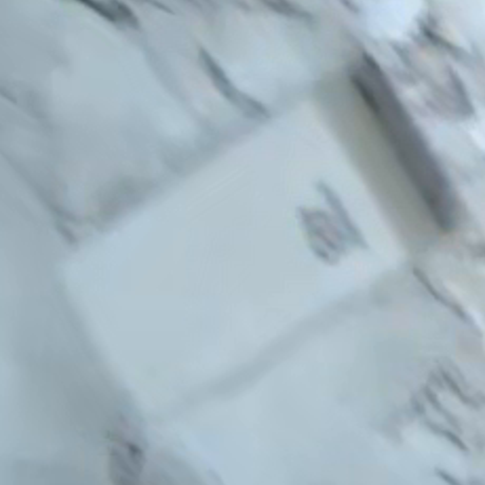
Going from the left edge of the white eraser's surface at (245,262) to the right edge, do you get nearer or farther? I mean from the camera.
Nearer.
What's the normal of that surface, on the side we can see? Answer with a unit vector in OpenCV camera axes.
(-0.56, 0.28, -0.78)
